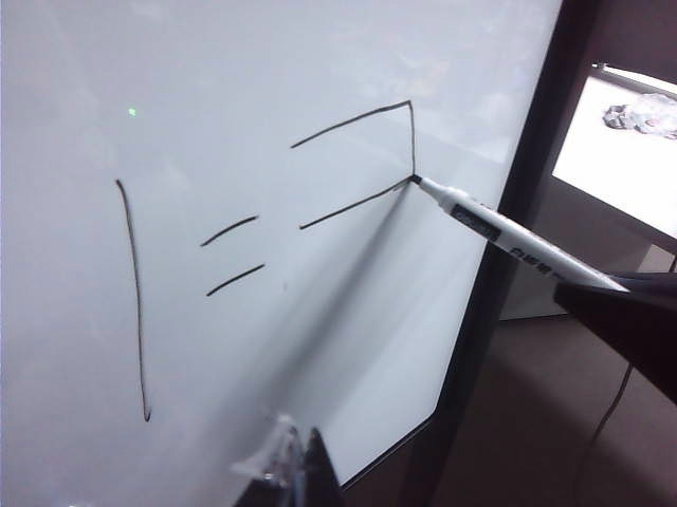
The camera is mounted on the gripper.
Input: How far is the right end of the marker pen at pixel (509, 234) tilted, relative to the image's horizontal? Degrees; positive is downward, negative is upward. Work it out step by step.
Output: Ends: right (619, 300); left (411, 177)
Result: 31
